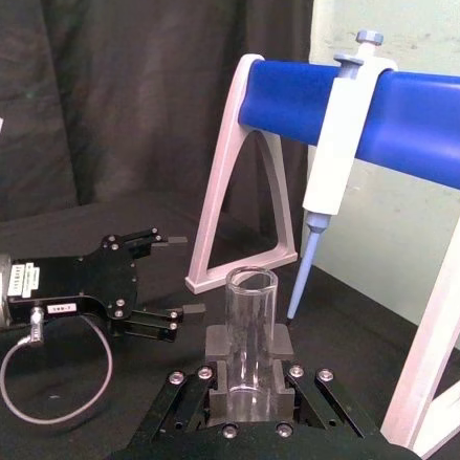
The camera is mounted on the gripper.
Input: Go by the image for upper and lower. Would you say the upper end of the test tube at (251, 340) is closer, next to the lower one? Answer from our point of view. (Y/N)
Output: Y
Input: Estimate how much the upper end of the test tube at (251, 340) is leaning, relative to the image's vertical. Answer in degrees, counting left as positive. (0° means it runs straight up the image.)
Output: -3
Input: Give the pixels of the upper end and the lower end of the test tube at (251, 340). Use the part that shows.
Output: (254, 266) and (246, 422)
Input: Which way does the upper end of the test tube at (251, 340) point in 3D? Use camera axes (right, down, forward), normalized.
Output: x=0.04, y=-0.98, z=-0.22
